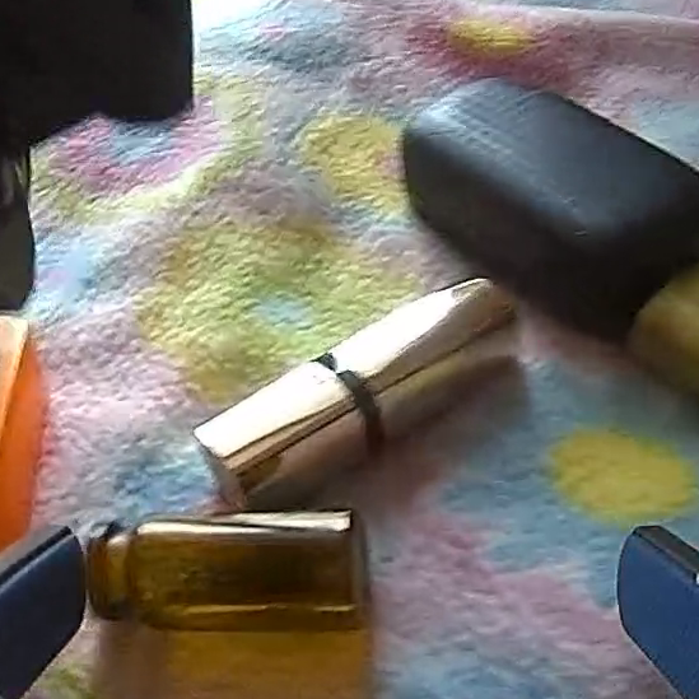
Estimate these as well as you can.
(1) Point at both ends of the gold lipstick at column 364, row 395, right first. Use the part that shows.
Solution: column 511, row 301 and column 217, row 487
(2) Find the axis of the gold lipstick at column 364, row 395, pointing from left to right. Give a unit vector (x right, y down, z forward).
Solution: x=0.79, y=-0.48, z=0.38
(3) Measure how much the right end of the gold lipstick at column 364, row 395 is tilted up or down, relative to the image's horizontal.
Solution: up by 32 deg
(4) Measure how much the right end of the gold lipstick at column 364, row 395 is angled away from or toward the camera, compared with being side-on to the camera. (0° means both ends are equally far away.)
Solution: away from the camera by 22 deg
